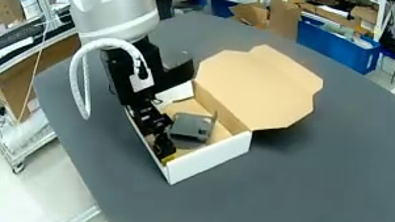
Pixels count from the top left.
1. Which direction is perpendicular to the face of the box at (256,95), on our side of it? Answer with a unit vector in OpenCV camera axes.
x=-0.19, y=-0.74, z=-0.65
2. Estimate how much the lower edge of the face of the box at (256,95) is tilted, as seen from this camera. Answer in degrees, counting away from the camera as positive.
-51
